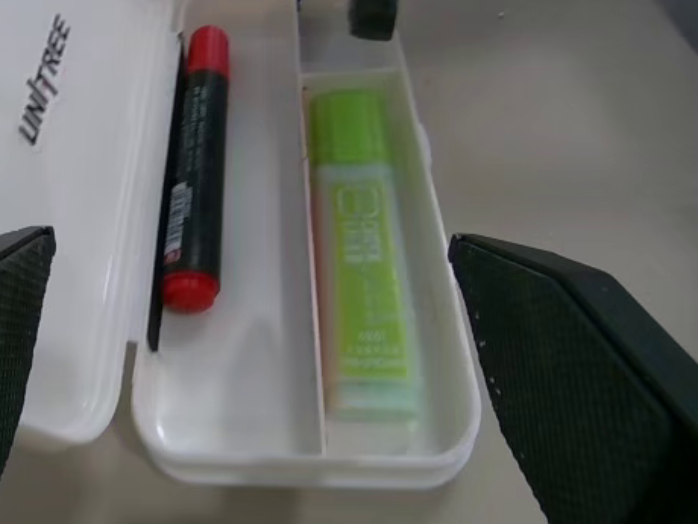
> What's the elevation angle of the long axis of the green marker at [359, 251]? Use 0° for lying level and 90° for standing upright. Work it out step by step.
Ends: upper [345, 89]; lower [373, 419]
Axis, lower to upper (right, down, forward): [-0.05, -0.87, 0.50]
Up: [0.00, -0.50, -0.86]
Result: 0 degrees
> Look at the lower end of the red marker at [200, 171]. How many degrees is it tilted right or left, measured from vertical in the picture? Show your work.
Ends: lower [188, 312]; upper [212, 26]
Result: 5 degrees left
